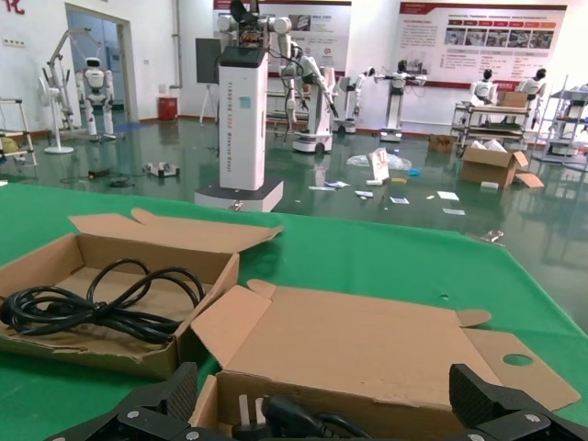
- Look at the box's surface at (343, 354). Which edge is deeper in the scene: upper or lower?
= the upper edge
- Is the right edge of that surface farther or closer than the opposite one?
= farther
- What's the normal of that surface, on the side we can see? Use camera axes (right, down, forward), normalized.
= x=0.10, y=-0.98, z=-0.14
